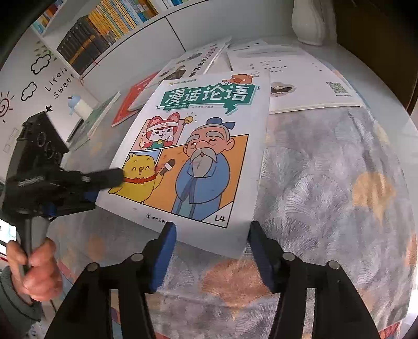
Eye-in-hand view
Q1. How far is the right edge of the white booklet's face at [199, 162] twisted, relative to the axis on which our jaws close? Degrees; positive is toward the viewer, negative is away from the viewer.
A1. 14

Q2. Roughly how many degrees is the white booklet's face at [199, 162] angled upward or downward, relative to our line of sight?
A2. 28° up

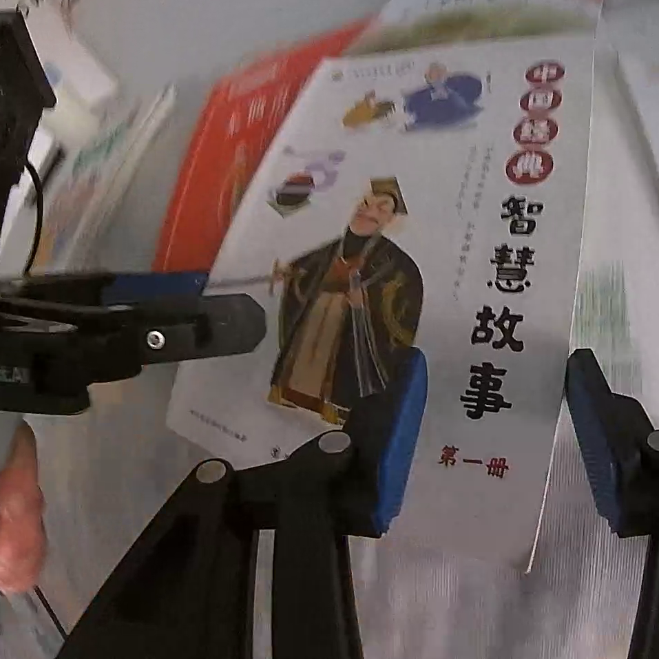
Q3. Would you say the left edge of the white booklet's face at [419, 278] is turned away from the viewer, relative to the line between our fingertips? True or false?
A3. true

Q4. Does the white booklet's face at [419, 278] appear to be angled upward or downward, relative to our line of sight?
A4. up

